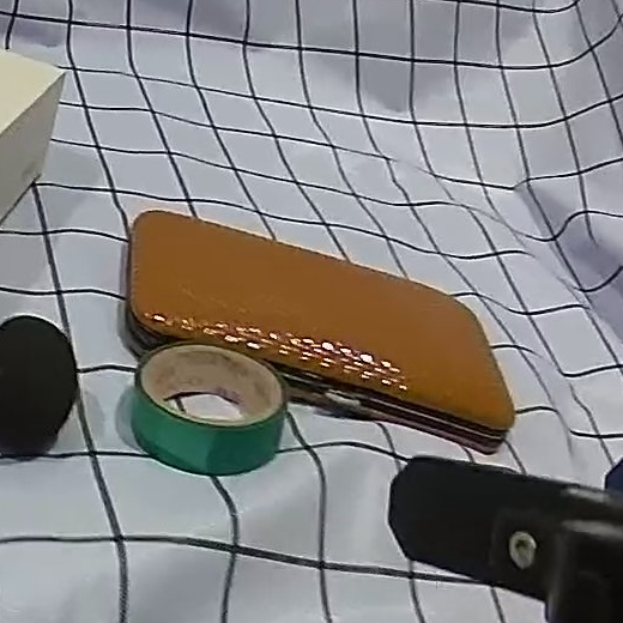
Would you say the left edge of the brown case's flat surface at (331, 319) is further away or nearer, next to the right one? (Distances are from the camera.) nearer
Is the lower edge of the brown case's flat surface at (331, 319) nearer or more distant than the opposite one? nearer
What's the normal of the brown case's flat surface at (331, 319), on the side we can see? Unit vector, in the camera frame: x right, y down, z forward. x=0.35, y=-0.77, z=-0.53
